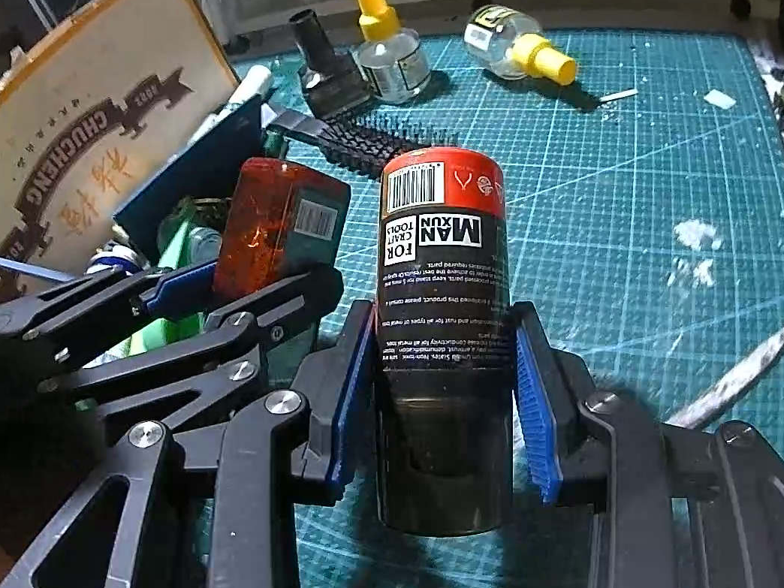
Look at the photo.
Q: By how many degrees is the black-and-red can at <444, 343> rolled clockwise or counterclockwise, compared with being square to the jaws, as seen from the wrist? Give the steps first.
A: Ends: upper <437, 147>; lower <452, 535>
Axis, lower to upper (right, down, forward): x=-0.01, y=-0.99, z=0.14
Fingers: x=0.09, y=-0.45, z=0.89
Result: Counterclockwise by 3°
